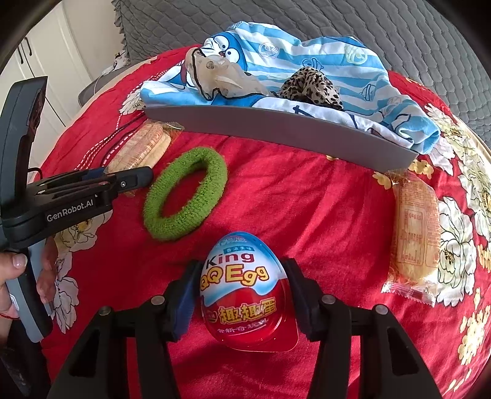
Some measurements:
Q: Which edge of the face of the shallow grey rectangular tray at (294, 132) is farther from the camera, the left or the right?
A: left
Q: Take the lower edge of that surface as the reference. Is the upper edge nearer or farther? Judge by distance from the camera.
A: nearer
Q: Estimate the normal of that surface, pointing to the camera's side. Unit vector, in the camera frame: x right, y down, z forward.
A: x=-0.36, y=0.82, z=-0.45
